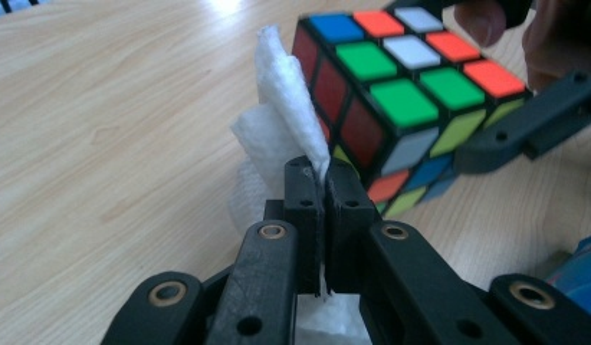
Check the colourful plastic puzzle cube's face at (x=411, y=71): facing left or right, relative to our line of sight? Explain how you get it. Normal (right, down, forward): x=0.14, y=-0.58, z=-0.80
Result: Right.
